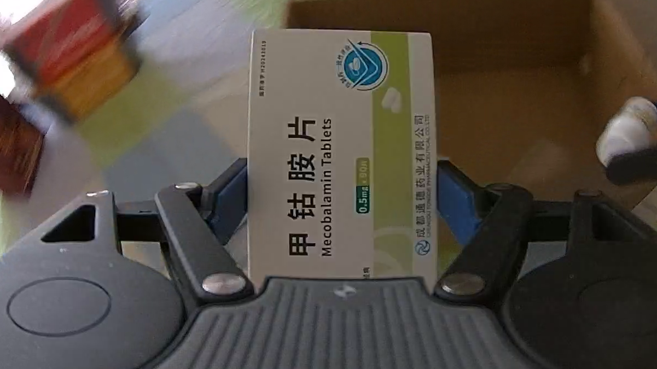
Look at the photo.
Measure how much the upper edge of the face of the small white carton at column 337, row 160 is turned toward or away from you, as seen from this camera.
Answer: away from me by 5°
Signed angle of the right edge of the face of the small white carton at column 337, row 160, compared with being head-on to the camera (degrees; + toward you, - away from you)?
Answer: -4
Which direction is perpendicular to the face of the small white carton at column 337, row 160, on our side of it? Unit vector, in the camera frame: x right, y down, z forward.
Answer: (0.05, -0.04, -1.00)
